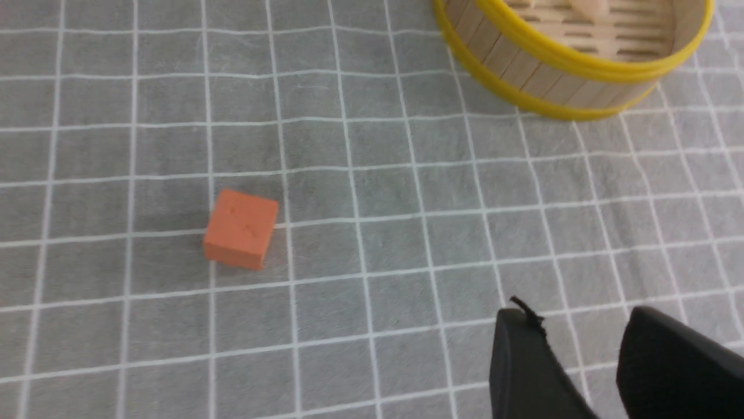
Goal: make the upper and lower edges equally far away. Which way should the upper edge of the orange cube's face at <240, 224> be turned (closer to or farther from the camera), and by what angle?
turn it closer to the camera by 23 deg
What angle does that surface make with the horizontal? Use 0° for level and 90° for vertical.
2 deg
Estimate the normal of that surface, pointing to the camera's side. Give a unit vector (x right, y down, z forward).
[0.21, -0.41, -0.88]
